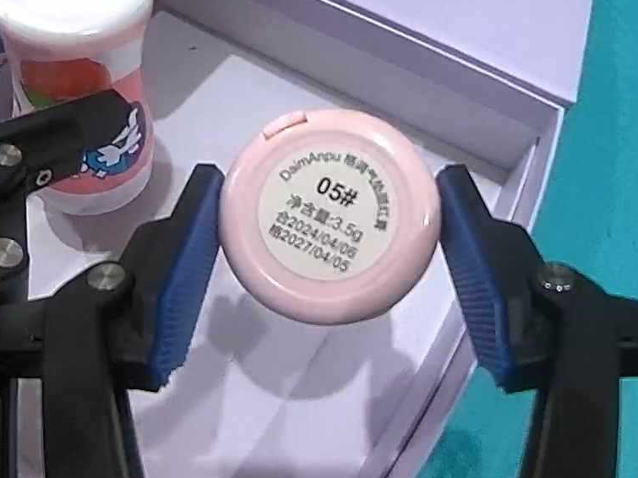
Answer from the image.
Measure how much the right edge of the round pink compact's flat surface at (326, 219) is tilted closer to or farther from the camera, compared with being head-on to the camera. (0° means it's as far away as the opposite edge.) 6 degrees closer
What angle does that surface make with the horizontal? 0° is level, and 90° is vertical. 15 degrees
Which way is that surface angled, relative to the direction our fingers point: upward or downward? up
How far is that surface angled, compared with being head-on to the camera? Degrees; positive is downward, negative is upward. -4
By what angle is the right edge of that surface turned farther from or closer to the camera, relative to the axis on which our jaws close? 7 degrees closer
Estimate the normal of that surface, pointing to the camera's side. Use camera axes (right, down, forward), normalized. (-0.13, -0.04, -0.99)
